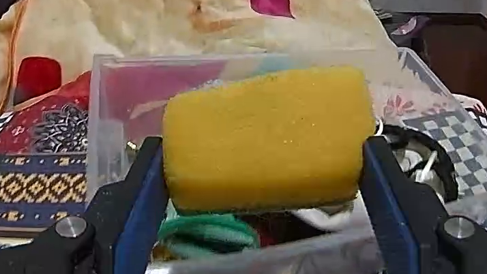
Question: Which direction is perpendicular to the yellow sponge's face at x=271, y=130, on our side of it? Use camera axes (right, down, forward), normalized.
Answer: (-0.01, -0.26, -0.97)

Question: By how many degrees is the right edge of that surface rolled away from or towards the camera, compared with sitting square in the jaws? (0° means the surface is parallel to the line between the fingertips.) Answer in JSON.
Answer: {"direction": "away", "degrees": 2}

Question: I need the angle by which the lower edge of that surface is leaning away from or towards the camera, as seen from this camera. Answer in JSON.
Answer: {"direction": "towards", "degrees": 16}

